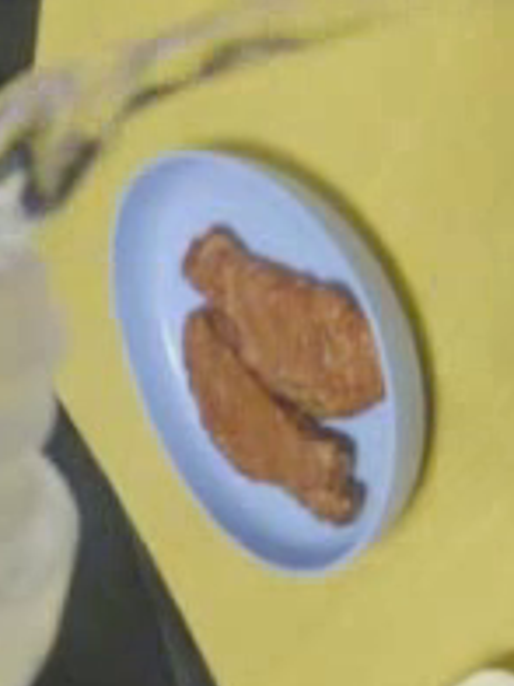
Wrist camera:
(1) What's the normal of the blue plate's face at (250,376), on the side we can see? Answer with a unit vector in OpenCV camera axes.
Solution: x=-0.79, y=0.17, z=-0.58
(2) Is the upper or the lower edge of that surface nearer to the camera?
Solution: the upper edge
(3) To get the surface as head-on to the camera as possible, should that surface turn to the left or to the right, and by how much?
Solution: turn it to the right by 54 degrees
